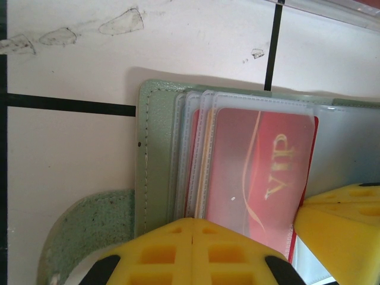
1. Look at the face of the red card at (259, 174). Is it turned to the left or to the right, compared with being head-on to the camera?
Right
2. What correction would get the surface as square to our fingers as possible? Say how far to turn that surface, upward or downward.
Turn it 16 degrees down
